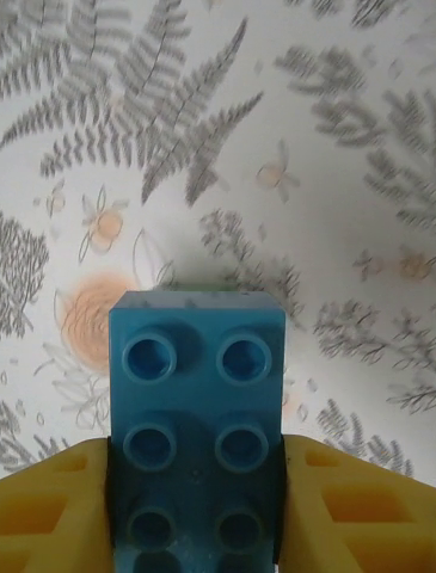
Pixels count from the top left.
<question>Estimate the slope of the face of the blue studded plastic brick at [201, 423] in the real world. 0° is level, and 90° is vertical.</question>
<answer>10°</answer>
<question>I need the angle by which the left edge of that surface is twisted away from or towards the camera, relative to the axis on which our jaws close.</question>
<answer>1° away</answer>
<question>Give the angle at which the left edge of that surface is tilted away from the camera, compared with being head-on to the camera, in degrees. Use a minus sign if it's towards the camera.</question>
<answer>0</answer>
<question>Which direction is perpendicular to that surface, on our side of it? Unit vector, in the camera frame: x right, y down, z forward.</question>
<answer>[0.04, 0.06, -1.00]</answer>
